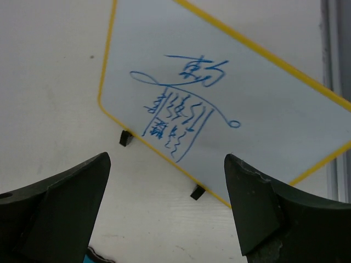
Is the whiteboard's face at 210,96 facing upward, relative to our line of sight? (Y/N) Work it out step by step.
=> Normal (right, down, forward): (-0.48, 0.47, -0.74)
Result: N
